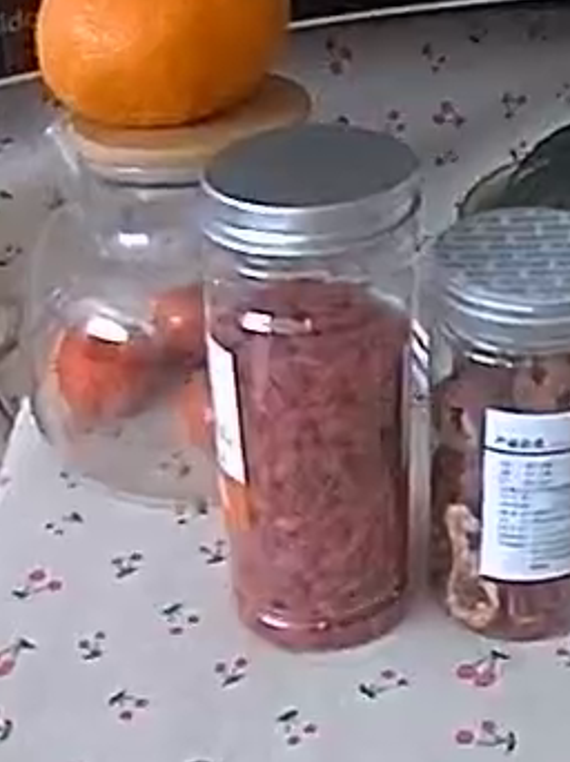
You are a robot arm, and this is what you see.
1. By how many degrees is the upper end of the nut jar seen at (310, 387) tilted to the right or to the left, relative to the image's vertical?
left by 2°
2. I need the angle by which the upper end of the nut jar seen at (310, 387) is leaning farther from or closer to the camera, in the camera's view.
closer by 31°
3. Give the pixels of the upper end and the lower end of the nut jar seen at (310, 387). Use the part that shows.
(306, 125) and (326, 649)
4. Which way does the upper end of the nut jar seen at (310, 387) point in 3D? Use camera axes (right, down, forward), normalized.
[-0.06, -0.87, -0.49]
